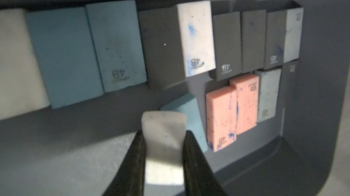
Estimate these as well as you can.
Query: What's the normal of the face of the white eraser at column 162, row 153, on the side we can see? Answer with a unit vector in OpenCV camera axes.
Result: x=0.04, y=0.41, z=-0.91
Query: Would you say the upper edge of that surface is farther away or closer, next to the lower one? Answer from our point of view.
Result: closer
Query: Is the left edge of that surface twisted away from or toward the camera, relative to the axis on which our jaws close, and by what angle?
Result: away by 3°
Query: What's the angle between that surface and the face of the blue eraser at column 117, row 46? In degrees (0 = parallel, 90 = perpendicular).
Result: 24°
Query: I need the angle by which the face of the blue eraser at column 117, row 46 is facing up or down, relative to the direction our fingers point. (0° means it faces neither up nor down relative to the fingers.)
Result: up by 16°
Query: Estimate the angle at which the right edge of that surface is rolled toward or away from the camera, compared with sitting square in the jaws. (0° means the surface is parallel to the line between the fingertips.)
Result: away by 21°
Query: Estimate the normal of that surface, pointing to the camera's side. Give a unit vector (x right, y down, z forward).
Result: x=0.43, y=0.40, z=-0.81
